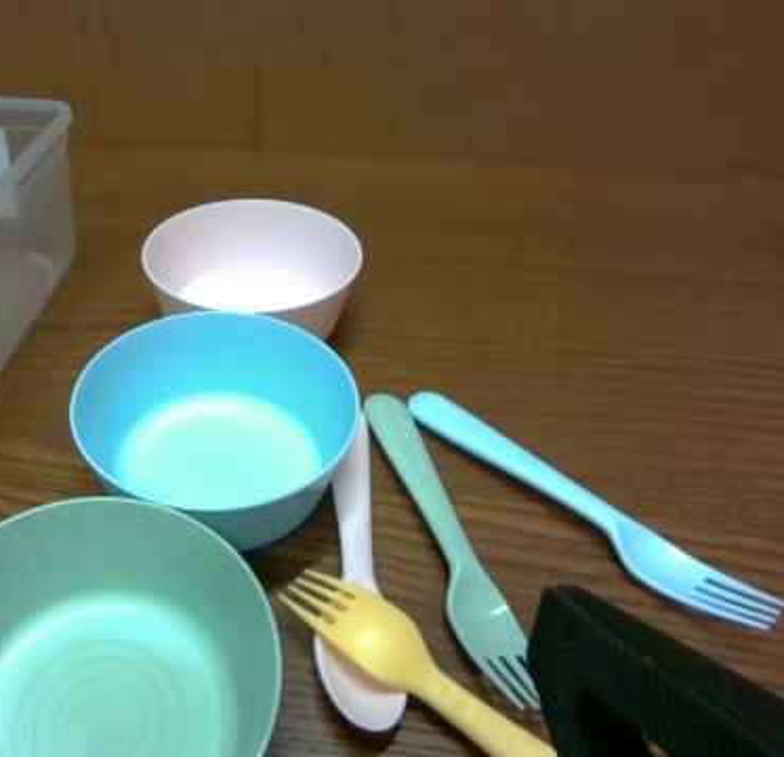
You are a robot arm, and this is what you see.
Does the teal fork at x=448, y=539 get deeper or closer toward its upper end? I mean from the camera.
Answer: deeper
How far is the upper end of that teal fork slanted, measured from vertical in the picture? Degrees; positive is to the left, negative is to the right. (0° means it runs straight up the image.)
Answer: 25
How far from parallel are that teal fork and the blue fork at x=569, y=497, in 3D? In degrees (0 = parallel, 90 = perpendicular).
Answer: 30°
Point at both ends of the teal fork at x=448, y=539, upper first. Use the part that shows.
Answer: x=380, y=392 and x=526, y=710
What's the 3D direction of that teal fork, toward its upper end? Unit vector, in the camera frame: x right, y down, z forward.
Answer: x=-0.30, y=-0.63, z=0.72
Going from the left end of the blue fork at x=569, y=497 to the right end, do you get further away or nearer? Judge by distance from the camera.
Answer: nearer
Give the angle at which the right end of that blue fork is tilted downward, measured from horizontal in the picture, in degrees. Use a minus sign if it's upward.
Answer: 34
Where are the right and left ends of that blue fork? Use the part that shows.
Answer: x=766, y=631 and x=416, y=393
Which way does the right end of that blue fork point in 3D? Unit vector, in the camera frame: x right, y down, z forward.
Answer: x=0.73, y=0.51, z=-0.45
